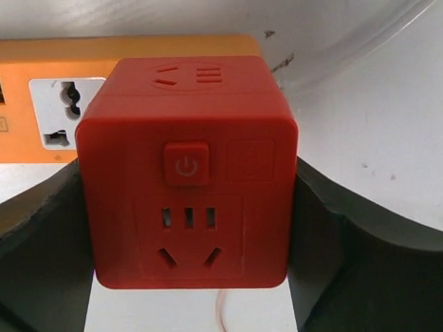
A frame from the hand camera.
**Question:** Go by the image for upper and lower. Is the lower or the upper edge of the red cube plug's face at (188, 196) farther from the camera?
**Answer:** The lower edge

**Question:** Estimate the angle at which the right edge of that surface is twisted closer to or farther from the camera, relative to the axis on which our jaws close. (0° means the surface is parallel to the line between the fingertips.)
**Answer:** Closer to the camera by 1 degree

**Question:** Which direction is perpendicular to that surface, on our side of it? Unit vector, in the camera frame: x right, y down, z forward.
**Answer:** [0.04, 0.46, -0.88]

